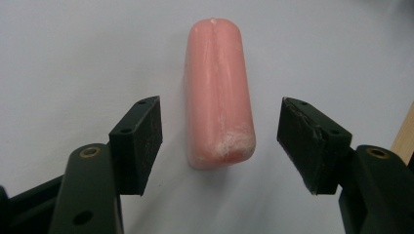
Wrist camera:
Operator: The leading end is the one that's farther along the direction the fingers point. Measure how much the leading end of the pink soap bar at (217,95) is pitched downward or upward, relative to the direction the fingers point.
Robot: Up by 55 degrees
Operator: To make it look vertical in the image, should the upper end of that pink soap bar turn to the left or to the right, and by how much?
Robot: Turn it right by 4 degrees
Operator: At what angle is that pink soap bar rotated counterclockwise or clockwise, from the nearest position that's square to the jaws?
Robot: CCW by 3 degrees
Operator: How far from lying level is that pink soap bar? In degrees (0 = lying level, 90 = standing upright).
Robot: 0 degrees
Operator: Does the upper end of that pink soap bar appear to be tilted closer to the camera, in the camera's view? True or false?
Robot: False
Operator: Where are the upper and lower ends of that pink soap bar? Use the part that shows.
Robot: (212,18) and (222,168)
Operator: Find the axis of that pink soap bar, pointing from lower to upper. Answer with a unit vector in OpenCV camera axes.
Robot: x=-0.05, y=-0.95, z=0.31
